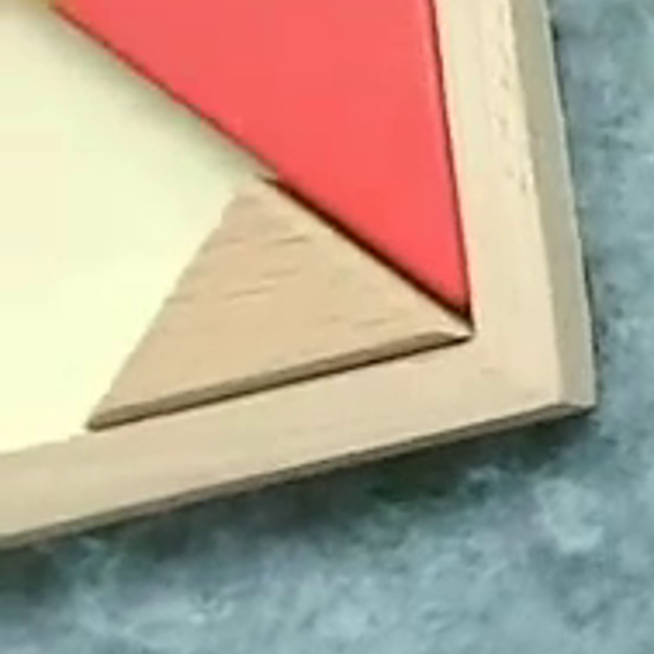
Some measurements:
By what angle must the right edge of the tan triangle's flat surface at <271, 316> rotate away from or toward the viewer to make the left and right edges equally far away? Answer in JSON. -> {"turn": "away", "degrees": 39}
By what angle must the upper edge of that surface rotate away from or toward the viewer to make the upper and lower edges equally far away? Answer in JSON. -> {"turn": "toward", "degrees": 5}
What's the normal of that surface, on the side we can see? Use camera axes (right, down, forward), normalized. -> x=-0.61, y=-0.06, z=-0.79
